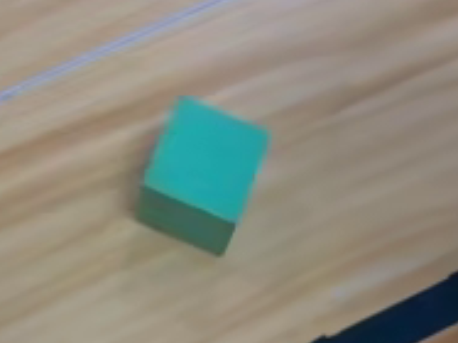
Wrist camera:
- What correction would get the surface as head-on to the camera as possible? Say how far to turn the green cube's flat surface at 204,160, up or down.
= turn it down by 24 degrees
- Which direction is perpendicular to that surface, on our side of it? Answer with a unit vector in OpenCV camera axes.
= (0.13, -0.39, -0.91)
